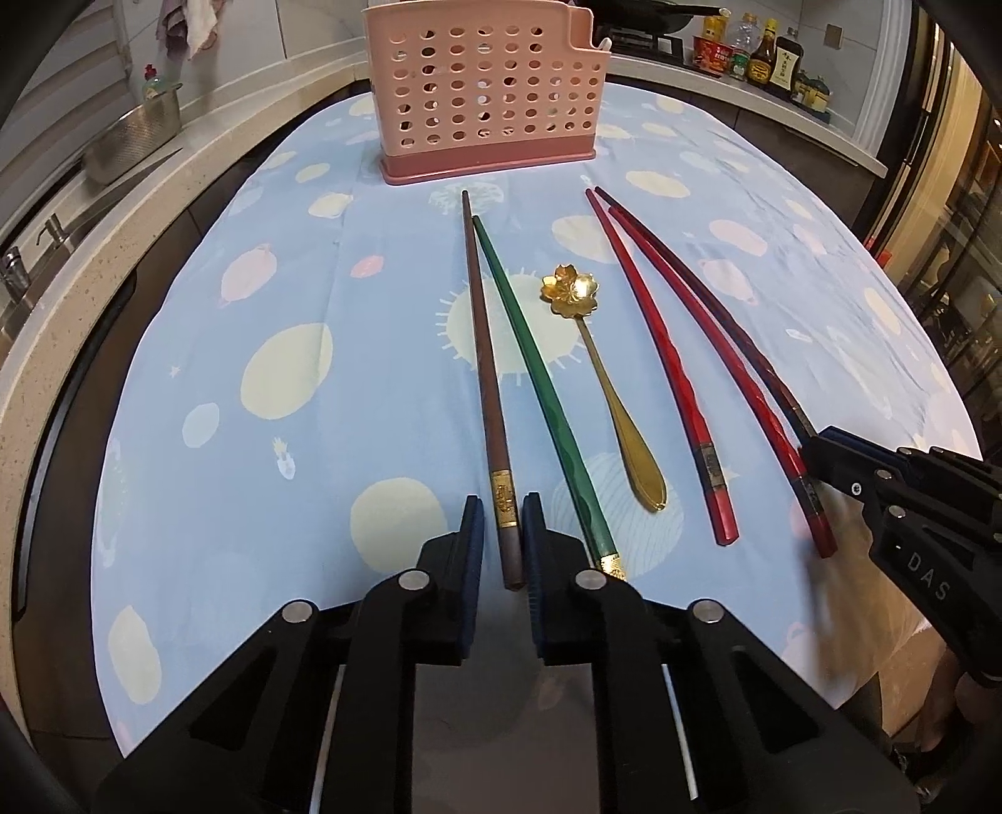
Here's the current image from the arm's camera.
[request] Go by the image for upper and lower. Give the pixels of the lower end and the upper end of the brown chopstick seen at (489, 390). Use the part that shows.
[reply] (516, 590) and (464, 190)
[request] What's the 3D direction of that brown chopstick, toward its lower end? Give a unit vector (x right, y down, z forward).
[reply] [0.12, 0.85, -0.51]
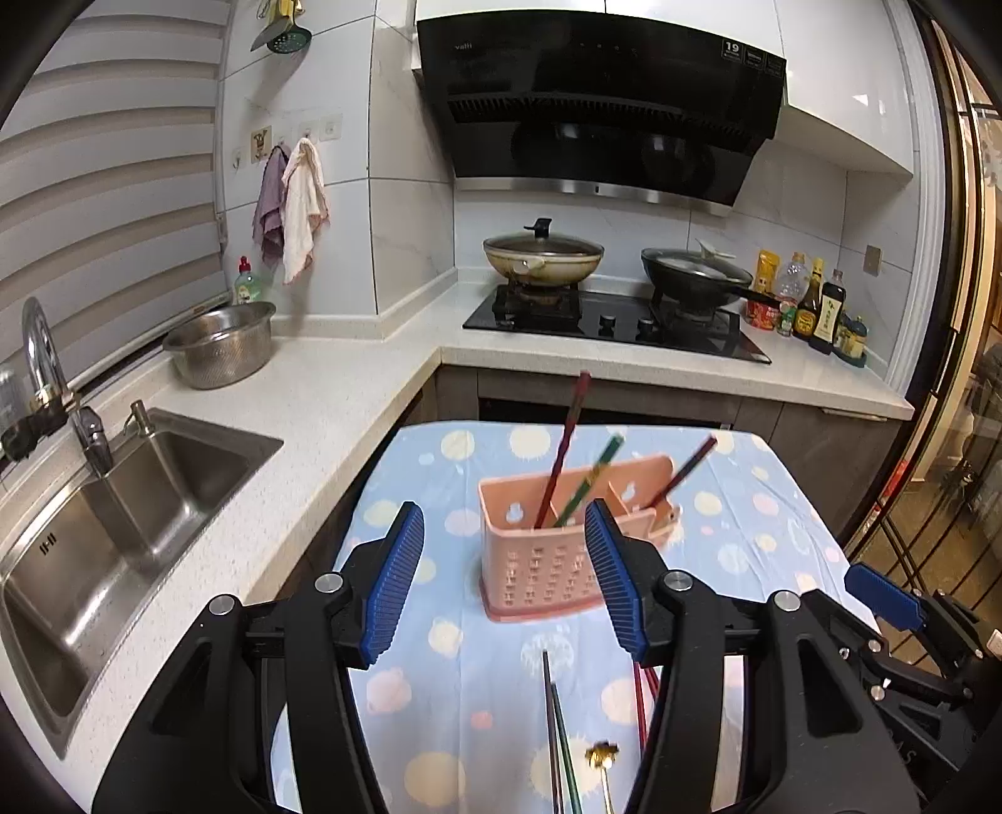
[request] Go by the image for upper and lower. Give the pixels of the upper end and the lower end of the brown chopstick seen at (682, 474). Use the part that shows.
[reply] (715, 437) and (646, 510)
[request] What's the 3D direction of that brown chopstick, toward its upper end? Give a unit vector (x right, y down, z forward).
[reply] [0.50, -0.75, -0.44]
